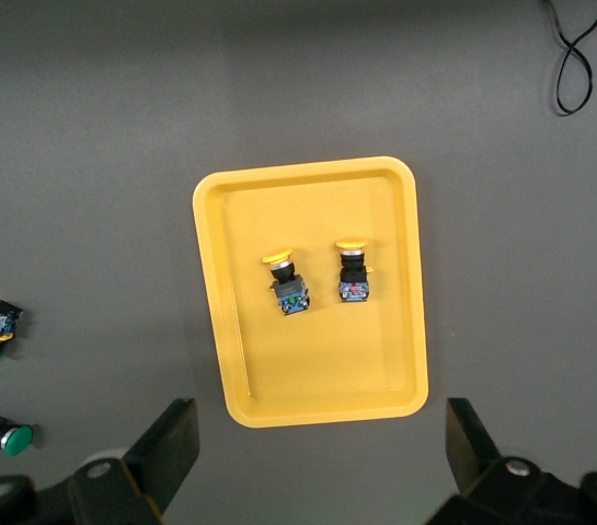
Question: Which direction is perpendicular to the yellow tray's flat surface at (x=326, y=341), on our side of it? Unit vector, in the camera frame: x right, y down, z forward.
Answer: x=-0.13, y=0.20, z=-0.97

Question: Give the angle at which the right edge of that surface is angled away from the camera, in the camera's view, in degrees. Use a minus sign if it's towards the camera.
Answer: -4

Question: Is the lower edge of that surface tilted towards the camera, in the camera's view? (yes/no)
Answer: No.

